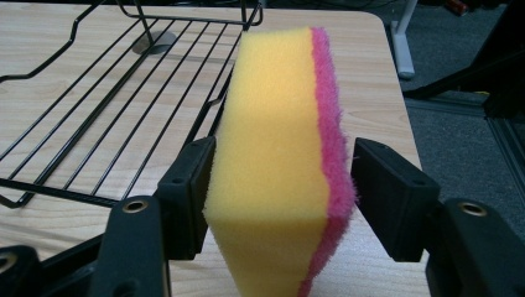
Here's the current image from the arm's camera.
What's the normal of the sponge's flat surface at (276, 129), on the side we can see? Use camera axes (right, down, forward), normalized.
[-0.10, -0.61, -0.79]
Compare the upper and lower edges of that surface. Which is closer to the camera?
the lower edge
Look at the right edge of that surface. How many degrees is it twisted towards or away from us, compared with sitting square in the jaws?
towards us by 6 degrees
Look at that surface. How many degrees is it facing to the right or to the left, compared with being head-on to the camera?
to the left by 4 degrees
